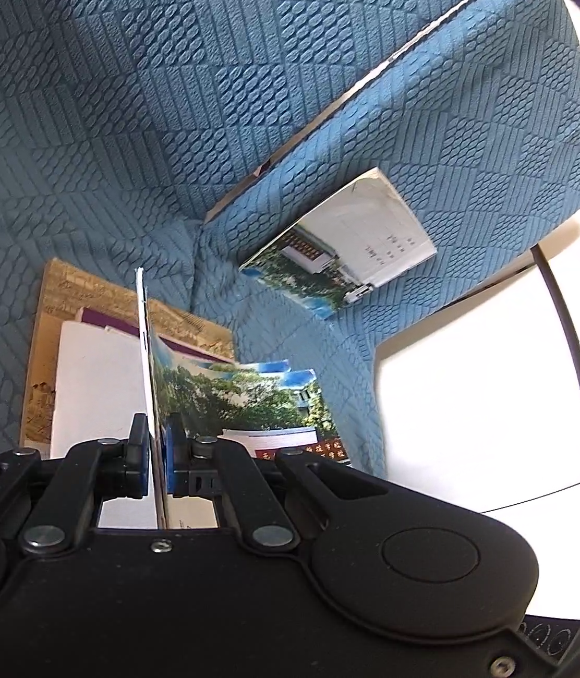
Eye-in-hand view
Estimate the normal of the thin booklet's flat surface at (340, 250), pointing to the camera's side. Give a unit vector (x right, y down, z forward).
x=0.17, y=0.85, z=-0.49
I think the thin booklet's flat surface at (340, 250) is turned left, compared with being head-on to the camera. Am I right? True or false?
False.
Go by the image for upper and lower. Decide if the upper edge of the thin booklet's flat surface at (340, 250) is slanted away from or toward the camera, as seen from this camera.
Toward.
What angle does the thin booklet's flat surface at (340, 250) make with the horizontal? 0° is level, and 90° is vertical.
85 deg.
